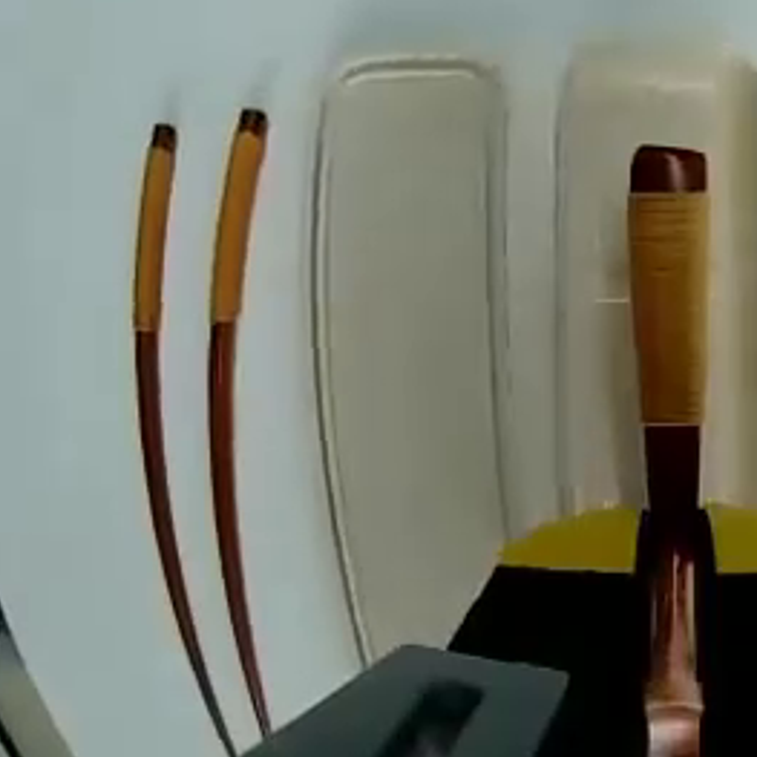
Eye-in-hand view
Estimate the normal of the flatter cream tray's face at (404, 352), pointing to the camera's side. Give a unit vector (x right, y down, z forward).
(-0.29, 0.11, -0.95)
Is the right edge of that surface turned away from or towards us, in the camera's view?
Towards
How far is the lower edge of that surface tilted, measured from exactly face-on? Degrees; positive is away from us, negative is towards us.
4
